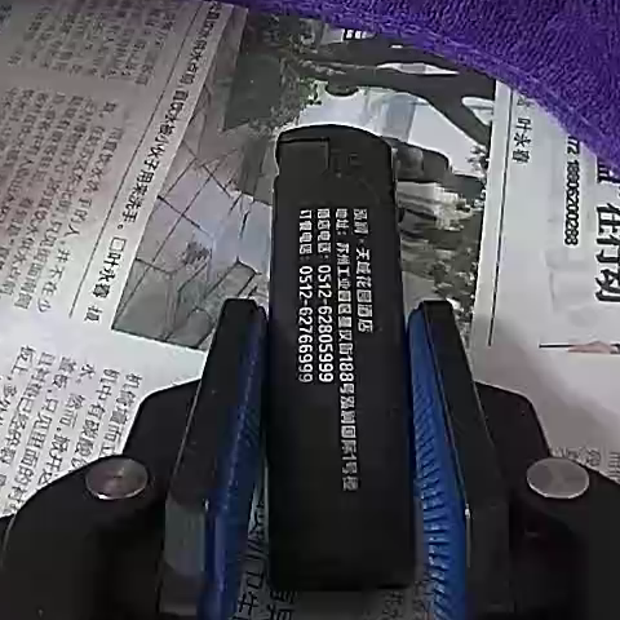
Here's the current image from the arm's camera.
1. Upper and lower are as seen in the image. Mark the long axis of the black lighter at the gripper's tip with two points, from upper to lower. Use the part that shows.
(336, 125) and (337, 592)
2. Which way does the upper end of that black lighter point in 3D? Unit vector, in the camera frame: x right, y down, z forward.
[0.02, -0.90, 0.44]
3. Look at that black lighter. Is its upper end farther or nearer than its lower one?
Farther
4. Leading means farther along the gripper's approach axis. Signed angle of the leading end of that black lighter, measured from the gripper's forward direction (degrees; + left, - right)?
0
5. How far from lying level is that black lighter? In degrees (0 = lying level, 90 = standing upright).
2 deg
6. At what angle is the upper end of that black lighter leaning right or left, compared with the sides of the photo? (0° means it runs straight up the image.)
0 deg
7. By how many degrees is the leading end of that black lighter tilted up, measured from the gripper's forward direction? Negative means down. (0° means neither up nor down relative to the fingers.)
36
